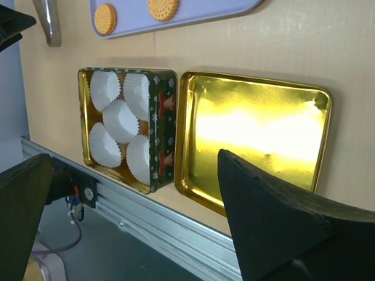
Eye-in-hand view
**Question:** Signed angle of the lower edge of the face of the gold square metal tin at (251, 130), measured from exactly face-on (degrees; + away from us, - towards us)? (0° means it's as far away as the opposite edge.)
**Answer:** 13

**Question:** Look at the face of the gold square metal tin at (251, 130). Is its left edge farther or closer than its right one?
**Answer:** farther

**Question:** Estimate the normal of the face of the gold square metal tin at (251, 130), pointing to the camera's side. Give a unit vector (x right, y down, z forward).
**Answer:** x=-0.61, y=0.22, z=-0.76

